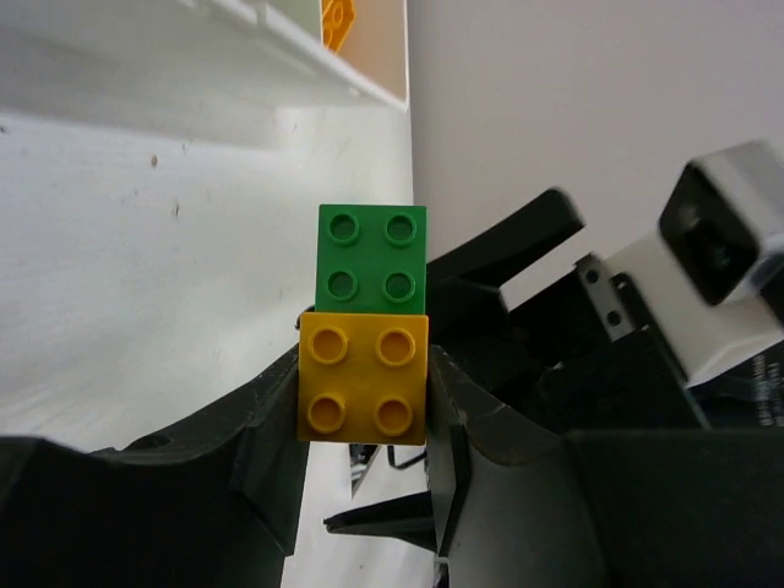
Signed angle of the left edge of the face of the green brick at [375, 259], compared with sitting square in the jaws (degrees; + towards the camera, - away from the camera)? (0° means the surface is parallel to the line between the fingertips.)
2
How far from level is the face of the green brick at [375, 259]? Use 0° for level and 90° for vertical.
73°
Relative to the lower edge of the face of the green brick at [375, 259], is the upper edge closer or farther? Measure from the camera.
farther
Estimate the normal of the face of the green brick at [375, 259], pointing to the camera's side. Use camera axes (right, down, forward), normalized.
[0.02, -0.12, -0.99]
